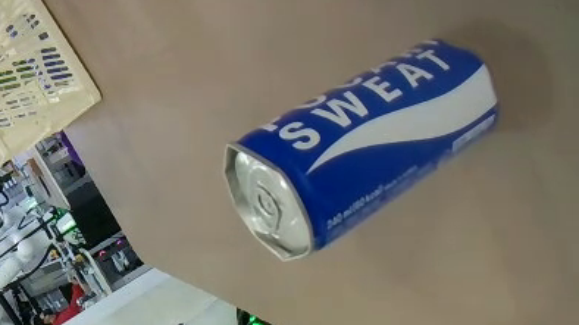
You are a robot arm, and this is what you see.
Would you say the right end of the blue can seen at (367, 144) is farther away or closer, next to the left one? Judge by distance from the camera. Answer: farther away
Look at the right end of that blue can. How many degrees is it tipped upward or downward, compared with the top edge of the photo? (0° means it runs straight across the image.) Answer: 33 degrees up
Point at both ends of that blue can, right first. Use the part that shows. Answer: (486, 67) and (247, 224)
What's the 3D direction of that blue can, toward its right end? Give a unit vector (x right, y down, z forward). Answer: x=0.74, y=-0.48, z=0.47
